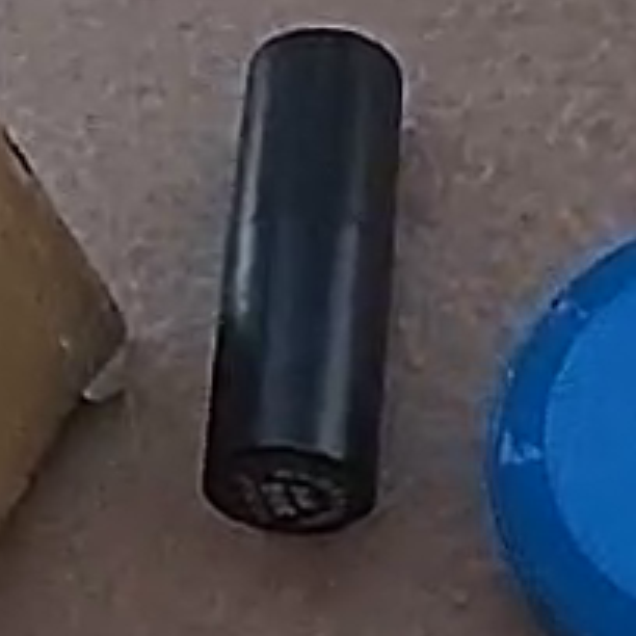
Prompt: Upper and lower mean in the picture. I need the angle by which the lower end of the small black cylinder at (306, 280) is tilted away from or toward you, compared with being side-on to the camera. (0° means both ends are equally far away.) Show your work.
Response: Ends: lower (289, 532); upper (325, 28)
Axis, upper to lower (right, down, forward): [-0.05, 0.84, -0.54]
Result: 35 deg toward me

